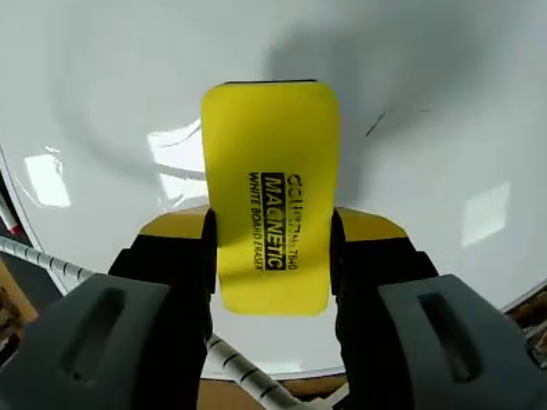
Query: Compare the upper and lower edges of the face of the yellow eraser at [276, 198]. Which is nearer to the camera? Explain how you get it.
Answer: Normal (right, down, forward): [-0.07, 0.45, -0.89]
Result: upper
